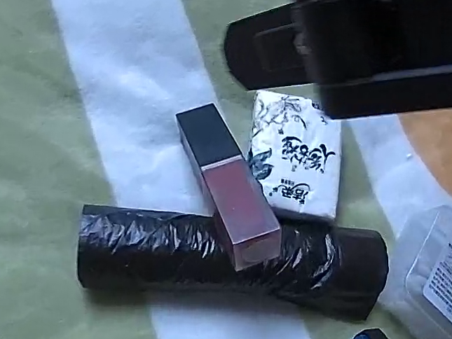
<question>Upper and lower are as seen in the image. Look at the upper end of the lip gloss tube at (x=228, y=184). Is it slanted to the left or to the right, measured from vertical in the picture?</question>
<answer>To the left.</answer>
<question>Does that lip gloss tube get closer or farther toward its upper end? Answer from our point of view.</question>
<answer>Farther.</answer>
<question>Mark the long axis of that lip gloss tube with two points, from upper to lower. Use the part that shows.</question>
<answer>(x=193, y=106) and (x=262, y=263)</answer>
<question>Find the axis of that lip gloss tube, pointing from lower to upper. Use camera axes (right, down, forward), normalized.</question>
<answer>(-0.32, -0.72, 0.62)</answer>
